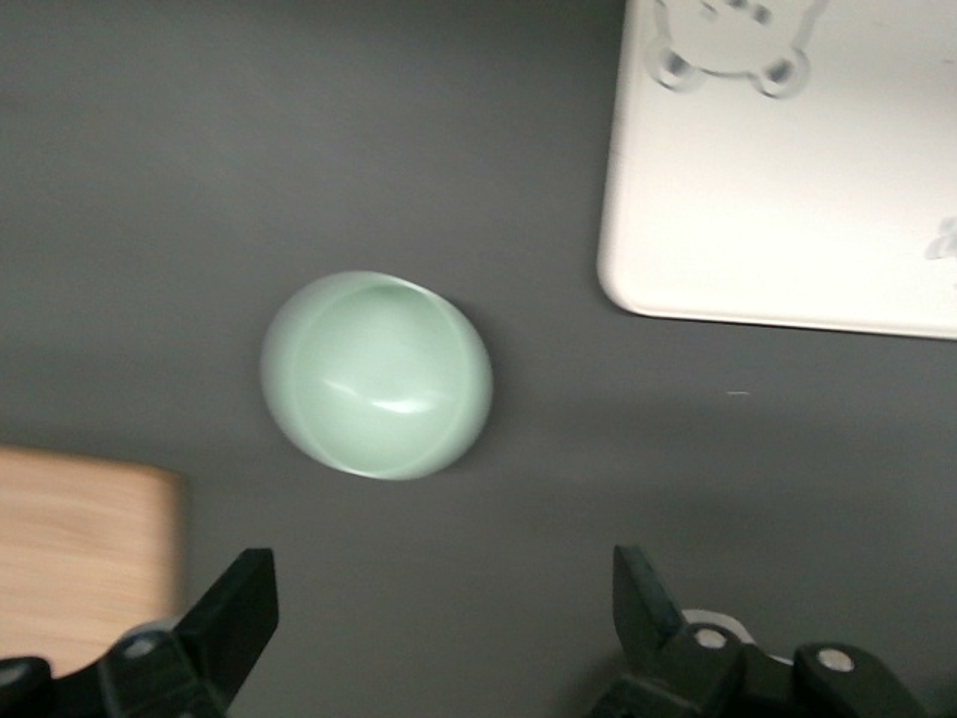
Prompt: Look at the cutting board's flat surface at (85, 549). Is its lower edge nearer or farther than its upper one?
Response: Farther

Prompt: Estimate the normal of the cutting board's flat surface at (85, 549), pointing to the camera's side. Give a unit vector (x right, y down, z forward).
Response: x=-0.03, y=0.16, z=-0.99

